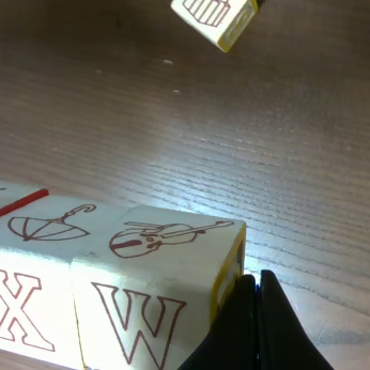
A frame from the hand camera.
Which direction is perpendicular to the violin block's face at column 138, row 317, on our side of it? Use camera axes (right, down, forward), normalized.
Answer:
(-0.35, 0.30, -0.89)
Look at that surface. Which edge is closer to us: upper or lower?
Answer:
Upper.
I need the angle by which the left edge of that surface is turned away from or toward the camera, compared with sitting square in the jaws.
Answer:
Away by 11 deg.
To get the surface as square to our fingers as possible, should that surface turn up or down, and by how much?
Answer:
Turn it down by 8 deg.
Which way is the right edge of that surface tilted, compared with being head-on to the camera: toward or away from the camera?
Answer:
Toward.
